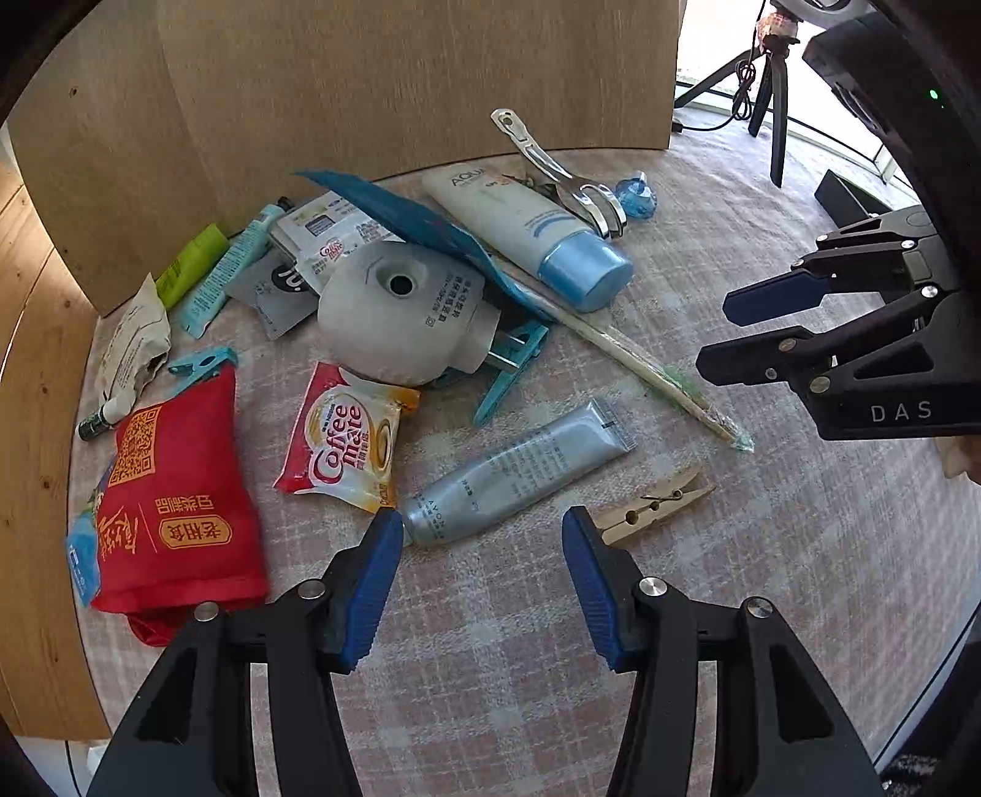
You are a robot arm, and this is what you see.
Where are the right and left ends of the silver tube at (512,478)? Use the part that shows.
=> (621,417) and (401,535)
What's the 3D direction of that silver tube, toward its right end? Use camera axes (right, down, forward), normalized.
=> x=0.87, y=-0.41, z=0.26
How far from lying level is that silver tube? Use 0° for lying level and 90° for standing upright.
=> 4°
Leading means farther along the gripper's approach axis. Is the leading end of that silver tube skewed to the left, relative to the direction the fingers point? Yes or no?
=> no
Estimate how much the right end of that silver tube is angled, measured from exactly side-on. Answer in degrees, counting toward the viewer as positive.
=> -14
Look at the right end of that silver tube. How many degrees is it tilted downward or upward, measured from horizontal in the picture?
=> upward by 28°
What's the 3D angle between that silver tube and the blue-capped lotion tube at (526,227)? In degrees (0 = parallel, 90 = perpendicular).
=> 80°
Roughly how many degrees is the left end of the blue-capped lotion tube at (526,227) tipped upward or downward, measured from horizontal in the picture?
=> upward by 34°
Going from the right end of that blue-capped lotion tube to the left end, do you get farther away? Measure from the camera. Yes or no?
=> yes
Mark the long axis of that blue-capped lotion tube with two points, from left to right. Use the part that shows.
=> (429,168) and (618,295)
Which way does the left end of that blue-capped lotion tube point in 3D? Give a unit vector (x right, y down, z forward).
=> x=-0.63, y=-0.69, z=0.35
